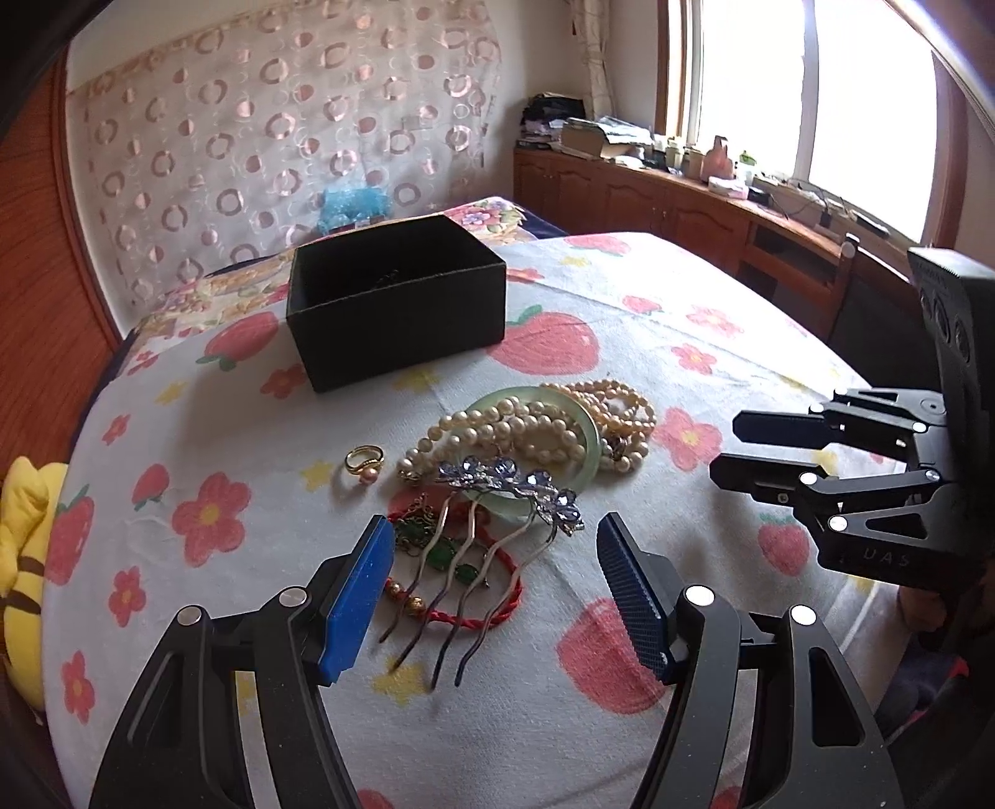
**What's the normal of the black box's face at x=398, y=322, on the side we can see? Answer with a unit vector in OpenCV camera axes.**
[0.41, 0.64, -0.65]

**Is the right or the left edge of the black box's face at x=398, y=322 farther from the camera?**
Right

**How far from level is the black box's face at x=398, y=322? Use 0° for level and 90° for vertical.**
89 degrees

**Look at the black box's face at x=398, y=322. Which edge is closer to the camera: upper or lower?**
Upper

